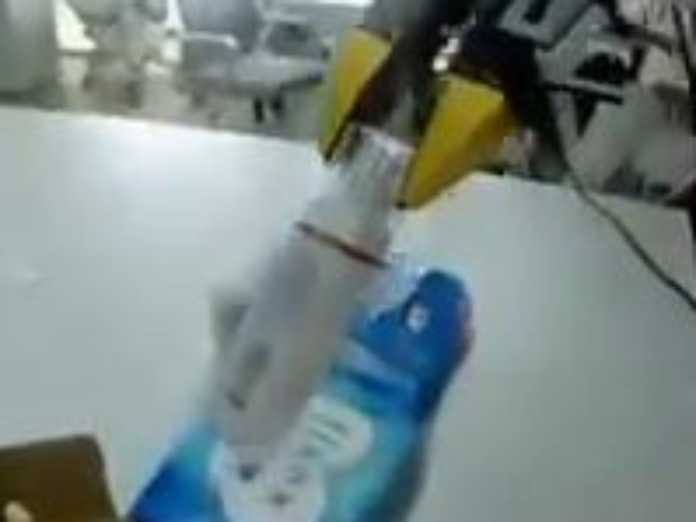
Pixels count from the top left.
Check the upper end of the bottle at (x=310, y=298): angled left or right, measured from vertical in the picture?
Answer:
Right.
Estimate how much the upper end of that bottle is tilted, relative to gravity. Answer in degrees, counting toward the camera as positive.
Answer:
-13
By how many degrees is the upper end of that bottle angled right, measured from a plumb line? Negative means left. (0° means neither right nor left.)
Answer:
26
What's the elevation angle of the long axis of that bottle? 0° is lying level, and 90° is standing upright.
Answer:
61°.
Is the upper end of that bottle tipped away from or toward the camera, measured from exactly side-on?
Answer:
Toward.
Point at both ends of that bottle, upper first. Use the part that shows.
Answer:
(x=392, y=139) and (x=223, y=453)
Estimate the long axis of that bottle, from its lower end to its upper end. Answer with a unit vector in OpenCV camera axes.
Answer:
(0.47, -0.86, -0.19)
